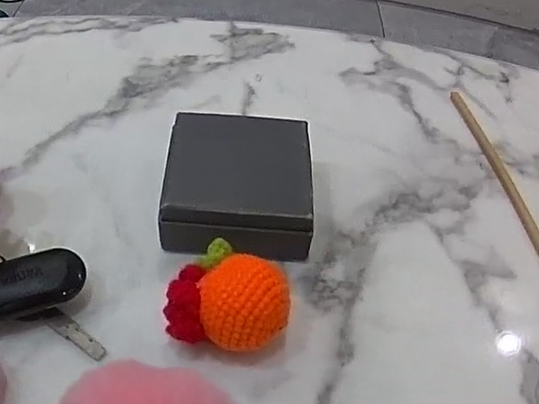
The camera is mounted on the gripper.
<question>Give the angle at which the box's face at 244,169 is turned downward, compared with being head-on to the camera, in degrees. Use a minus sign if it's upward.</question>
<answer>-45</answer>
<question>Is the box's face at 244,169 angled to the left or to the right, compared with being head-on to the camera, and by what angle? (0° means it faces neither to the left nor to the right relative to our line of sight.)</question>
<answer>right by 5°</answer>
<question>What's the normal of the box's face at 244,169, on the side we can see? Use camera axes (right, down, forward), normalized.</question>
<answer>(0.09, -0.66, -0.74)</answer>
